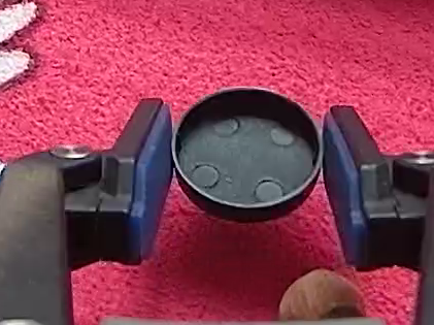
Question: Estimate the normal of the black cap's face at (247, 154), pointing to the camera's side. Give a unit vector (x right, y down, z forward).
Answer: (-0.01, 0.07, -1.00)

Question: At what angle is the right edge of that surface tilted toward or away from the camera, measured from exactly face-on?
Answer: away by 2 deg

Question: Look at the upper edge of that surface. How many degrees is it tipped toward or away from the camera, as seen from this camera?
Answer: toward by 4 deg

